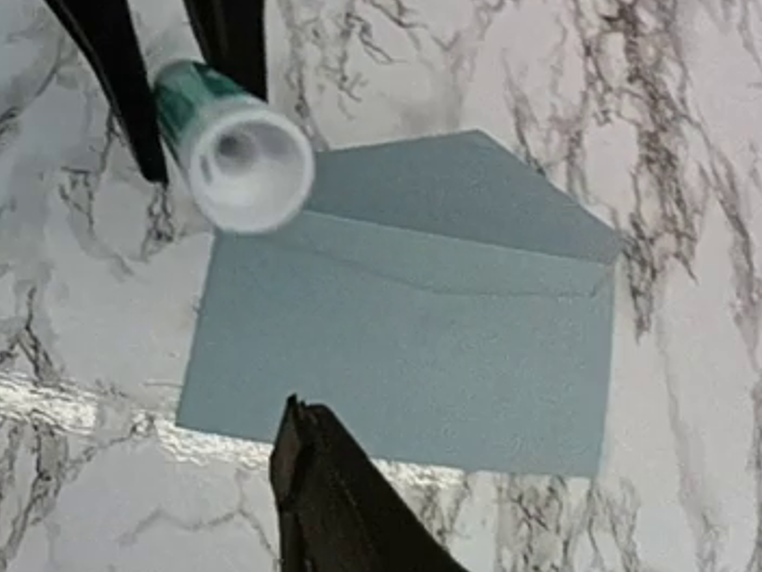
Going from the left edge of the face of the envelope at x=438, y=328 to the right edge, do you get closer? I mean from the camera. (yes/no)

No.

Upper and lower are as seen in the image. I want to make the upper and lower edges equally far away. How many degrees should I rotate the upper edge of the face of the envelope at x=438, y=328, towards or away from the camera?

Turn it 7° towards the camera.

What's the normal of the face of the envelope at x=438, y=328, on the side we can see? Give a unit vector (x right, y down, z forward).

(0.34, -0.16, -0.93)

